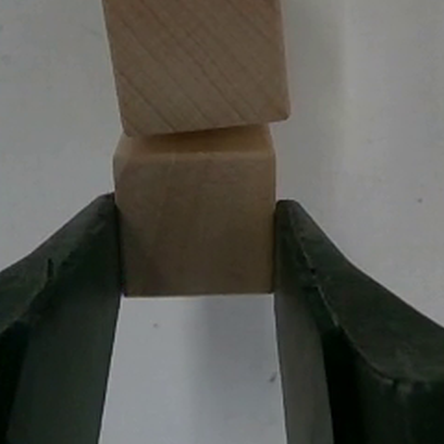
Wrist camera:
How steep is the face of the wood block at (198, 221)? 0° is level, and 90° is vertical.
3 deg

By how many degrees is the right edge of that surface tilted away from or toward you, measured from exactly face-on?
toward by 5 deg

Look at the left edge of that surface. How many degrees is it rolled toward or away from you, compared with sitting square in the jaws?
away by 2 deg

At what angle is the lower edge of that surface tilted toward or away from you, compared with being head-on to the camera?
away by 27 deg

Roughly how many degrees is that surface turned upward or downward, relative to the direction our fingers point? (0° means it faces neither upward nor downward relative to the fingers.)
up by 30 deg

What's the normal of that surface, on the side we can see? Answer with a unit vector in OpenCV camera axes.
x=-0.05, y=0.46, z=-0.89

